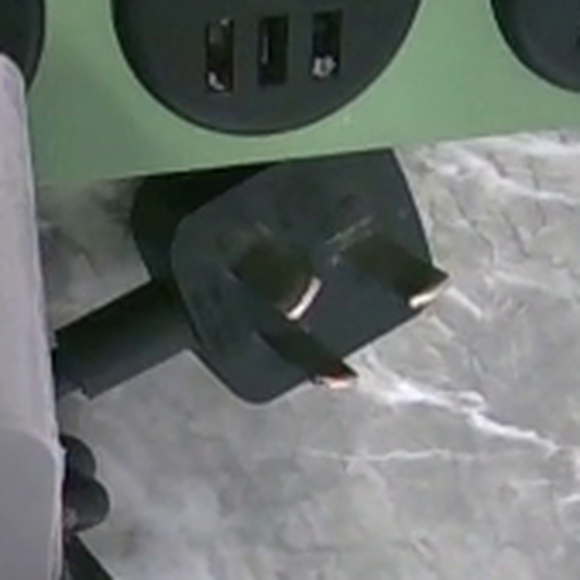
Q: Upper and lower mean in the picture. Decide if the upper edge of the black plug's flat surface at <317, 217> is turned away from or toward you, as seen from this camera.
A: Toward.
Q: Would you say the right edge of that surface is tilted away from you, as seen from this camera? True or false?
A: True.
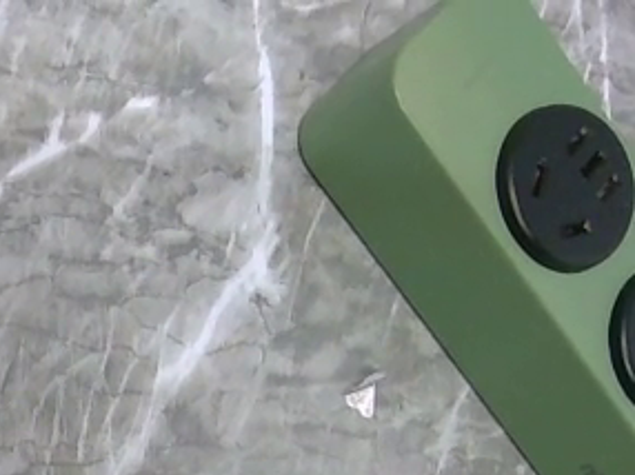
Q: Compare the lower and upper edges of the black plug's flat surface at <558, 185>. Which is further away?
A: Upper.
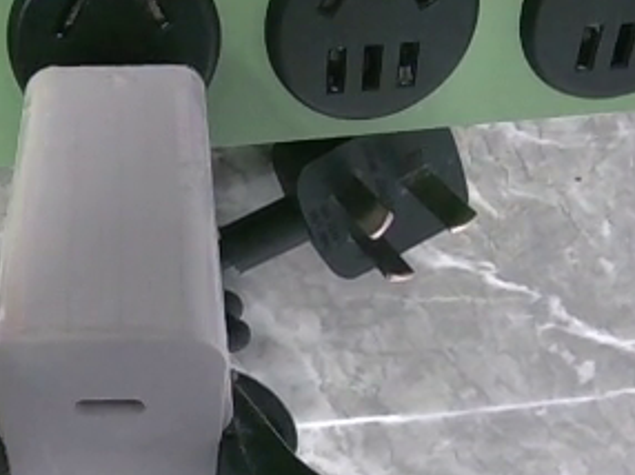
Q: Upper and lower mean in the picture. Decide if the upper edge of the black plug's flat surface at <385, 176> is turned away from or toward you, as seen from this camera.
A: Toward.
